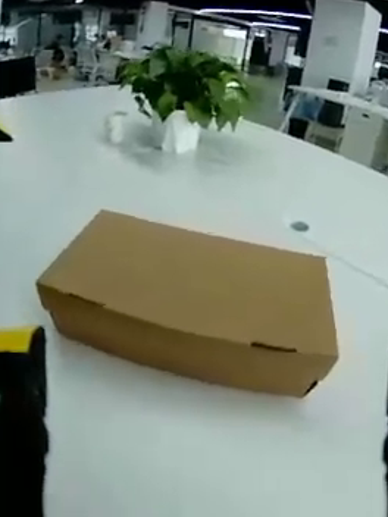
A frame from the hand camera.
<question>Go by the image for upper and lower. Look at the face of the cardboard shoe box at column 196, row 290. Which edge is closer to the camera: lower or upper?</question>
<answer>Lower.</answer>
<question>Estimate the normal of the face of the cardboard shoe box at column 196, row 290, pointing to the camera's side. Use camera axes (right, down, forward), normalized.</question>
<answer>x=0.09, y=-0.77, z=-0.63</answer>
